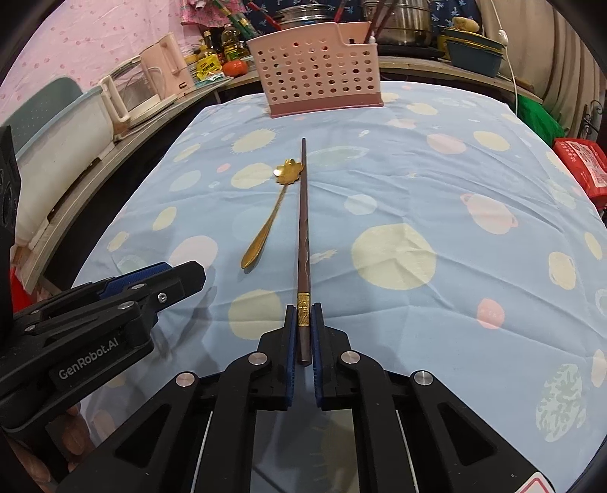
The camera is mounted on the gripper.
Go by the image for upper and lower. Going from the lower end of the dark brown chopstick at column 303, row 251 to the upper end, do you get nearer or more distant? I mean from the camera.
more distant
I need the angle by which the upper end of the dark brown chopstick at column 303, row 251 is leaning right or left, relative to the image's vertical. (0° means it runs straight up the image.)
0 degrees
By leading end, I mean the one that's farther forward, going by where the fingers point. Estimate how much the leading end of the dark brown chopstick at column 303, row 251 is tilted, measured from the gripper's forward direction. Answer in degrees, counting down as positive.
-37
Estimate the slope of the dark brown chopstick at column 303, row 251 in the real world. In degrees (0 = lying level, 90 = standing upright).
1 degree
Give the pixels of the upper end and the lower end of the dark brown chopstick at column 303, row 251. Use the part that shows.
column 303, row 138 and column 304, row 365
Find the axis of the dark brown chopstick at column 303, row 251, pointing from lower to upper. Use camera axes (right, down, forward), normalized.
[0.00, -0.76, 0.65]
